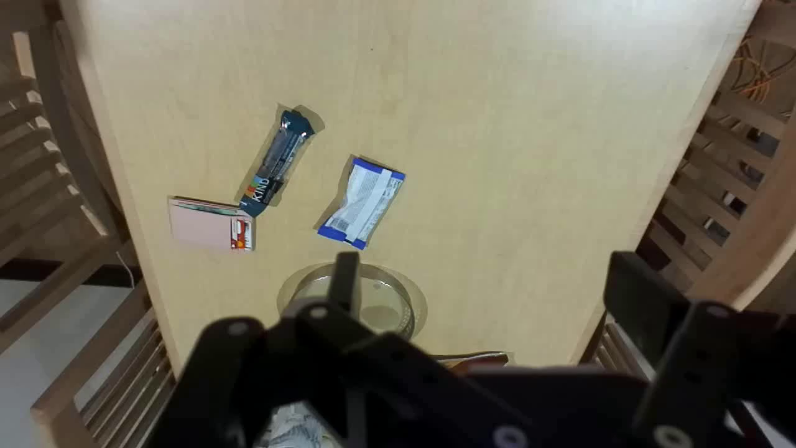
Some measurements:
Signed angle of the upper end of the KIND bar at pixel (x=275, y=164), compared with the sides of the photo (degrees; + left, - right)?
-26
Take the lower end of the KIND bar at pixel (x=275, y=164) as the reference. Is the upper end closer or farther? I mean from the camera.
closer
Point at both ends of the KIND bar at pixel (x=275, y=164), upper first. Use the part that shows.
(x=300, y=113) and (x=250, y=215)
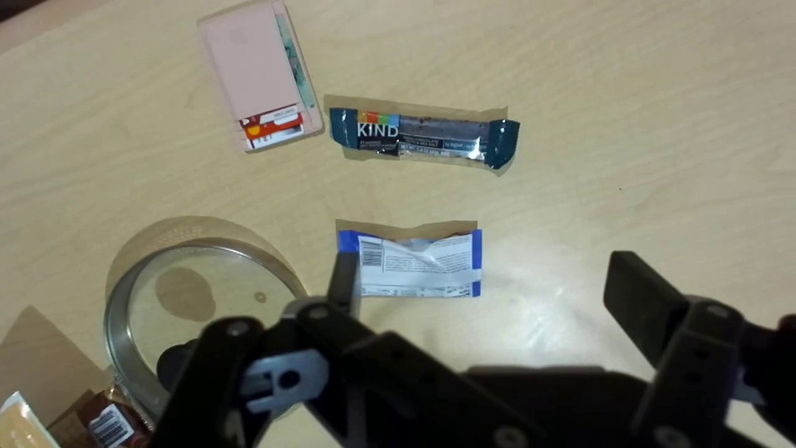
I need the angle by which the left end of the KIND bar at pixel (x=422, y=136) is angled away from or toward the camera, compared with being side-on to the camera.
toward the camera by 3 deg
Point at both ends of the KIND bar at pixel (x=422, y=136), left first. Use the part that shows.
(x=328, y=127) and (x=516, y=145)
